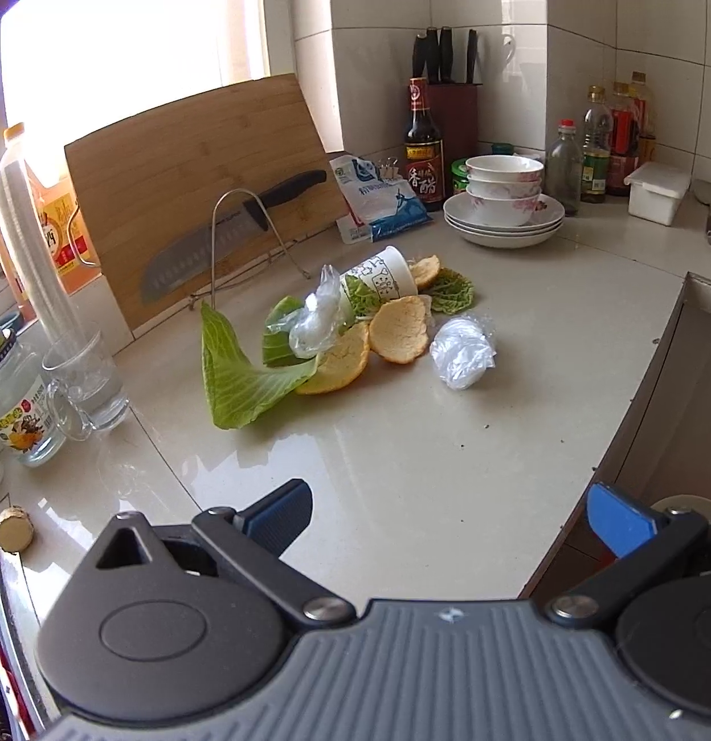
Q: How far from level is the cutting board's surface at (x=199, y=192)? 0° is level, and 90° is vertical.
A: 66°
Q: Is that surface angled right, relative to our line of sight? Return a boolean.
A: True
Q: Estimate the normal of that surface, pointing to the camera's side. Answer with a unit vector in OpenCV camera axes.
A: x=0.57, y=0.03, z=-0.82
